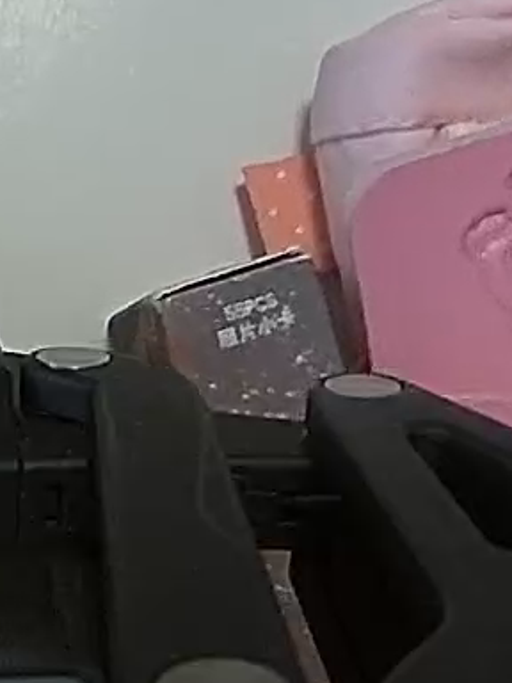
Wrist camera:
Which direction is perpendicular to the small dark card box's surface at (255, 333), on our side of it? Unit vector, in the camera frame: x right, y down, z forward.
[0.28, -0.10, -0.96]
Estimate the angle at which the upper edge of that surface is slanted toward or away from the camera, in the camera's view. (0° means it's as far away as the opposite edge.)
Away from the camera by 6 degrees.
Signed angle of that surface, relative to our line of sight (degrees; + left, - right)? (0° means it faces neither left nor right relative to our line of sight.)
-16
